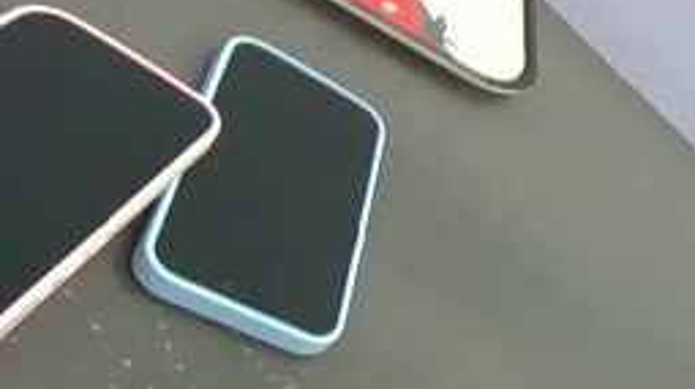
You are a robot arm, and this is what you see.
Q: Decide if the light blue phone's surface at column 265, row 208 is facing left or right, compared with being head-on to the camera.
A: right
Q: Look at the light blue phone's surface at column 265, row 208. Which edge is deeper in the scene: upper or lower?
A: upper
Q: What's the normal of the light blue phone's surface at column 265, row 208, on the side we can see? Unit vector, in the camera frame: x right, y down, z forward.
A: x=0.52, y=-0.57, z=-0.64
